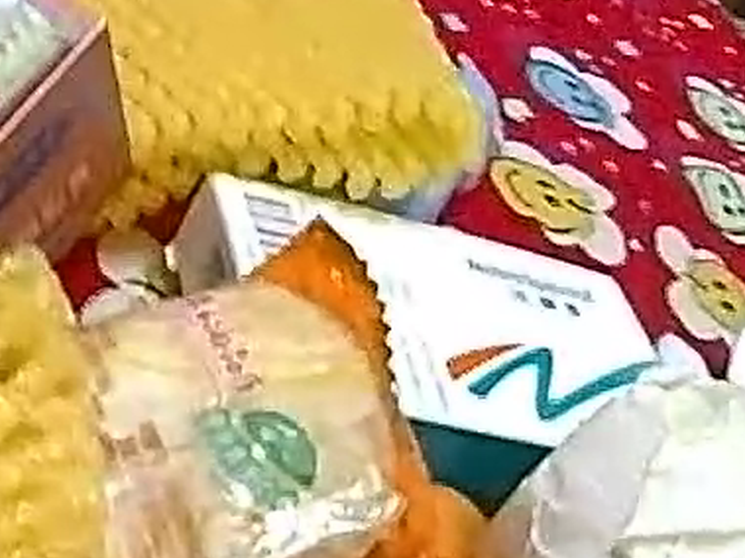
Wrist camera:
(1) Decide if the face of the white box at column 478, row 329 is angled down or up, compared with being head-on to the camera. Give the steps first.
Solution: Normal (right, down, forward): [0.44, -0.72, -0.53]
Result: up
